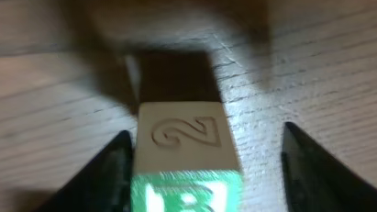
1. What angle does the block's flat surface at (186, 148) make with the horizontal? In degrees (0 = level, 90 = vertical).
86 degrees.
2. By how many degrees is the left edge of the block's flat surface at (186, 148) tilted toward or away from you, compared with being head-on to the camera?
1 degree toward me.
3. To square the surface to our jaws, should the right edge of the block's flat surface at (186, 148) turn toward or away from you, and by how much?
Turn it 2 degrees toward me.
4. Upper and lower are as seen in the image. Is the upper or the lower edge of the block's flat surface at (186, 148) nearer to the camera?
The lower edge.
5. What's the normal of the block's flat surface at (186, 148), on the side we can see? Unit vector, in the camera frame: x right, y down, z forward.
x=0.01, y=-0.75, z=-0.67
